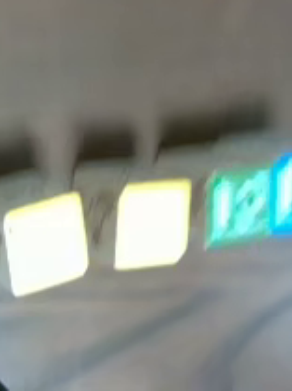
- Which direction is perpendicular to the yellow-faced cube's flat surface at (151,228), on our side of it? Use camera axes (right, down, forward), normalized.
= x=0.64, y=0.21, z=-0.74
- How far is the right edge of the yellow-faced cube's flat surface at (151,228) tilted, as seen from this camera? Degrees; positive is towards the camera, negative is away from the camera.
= -42
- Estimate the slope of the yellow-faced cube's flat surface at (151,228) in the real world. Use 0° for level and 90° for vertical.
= 3°.
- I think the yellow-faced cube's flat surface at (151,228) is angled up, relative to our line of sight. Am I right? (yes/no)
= No.
